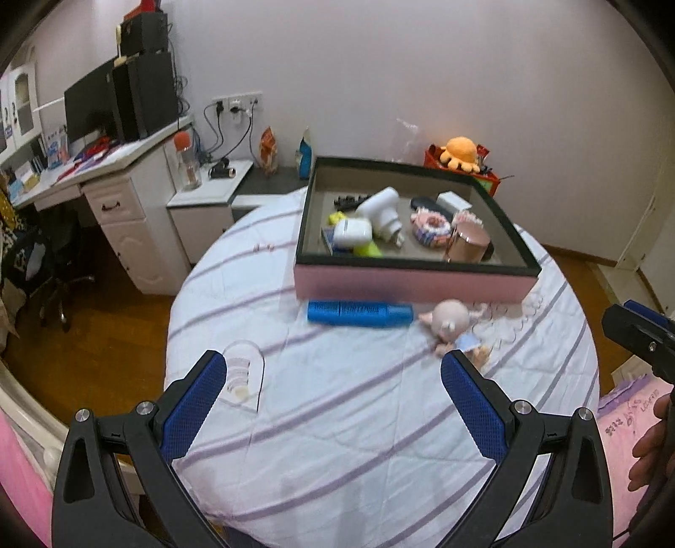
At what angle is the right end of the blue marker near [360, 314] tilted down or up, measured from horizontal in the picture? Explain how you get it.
Ends: right [413, 316]; left [307, 312]
Result: 2 degrees down.
